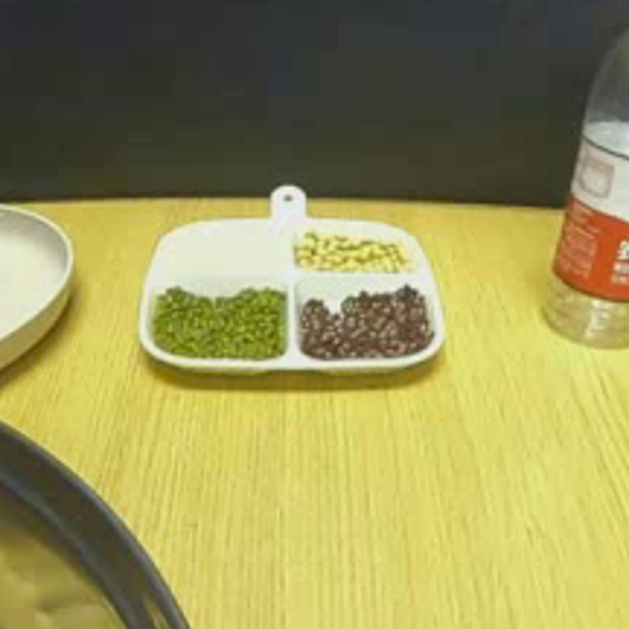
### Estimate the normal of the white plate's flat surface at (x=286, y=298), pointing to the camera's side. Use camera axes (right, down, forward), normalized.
x=0.00, y=-0.82, z=-0.57

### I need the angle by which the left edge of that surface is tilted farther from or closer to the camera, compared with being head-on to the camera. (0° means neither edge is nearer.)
2 degrees farther from the camera

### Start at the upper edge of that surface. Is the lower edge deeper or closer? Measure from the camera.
closer

